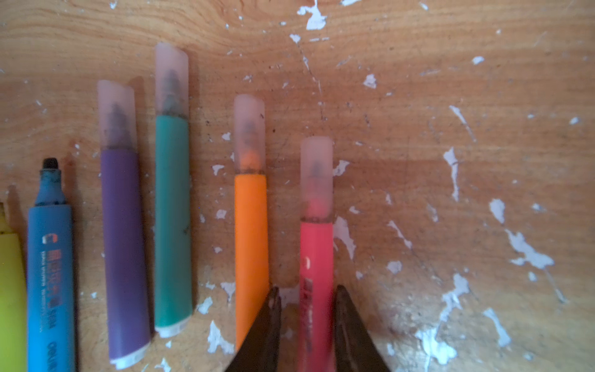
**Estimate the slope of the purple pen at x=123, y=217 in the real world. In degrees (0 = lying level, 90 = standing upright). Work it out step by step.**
Ends: lower x=131, y=365; upper x=116, y=82
Axis, upper to lower (right, down, forward): (0.15, 0.98, -0.09)
Up: (-0.15, -0.06, -0.99)
Result: 0 deg

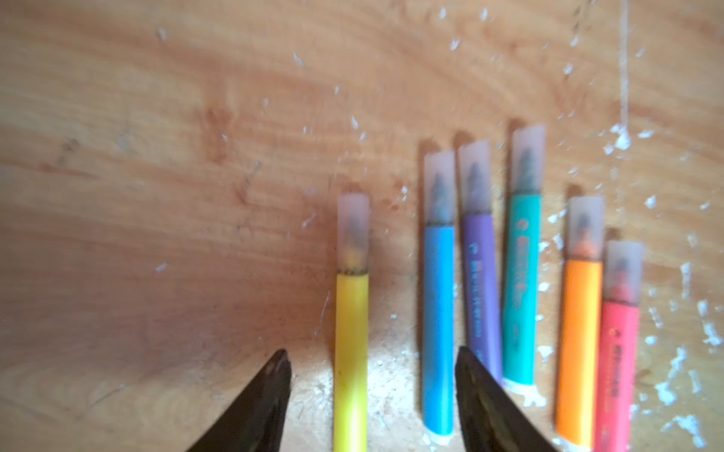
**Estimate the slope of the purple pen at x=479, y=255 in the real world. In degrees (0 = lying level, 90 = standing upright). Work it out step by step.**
Ends: lower x=487, y=380; upper x=473, y=142
Axis, upper to lower (right, down, forward): (0.04, 1.00, -0.03)
Up: (0.17, -0.02, -0.98)
Result: 1 deg

